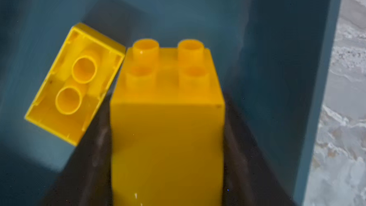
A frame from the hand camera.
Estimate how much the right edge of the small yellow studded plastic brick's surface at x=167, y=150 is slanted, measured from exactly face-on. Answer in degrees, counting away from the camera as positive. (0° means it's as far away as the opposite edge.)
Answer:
-4
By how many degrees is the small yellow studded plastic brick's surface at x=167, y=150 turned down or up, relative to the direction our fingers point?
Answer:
up by 23°
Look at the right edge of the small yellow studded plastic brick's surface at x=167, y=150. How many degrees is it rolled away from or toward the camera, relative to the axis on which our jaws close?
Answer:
toward the camera by 4°
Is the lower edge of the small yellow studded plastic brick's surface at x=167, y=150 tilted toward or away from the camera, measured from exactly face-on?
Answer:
away from the camera
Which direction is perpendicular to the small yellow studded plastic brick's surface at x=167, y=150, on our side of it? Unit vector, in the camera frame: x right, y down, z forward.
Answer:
x=0.00, y=0.51, z=-0.86
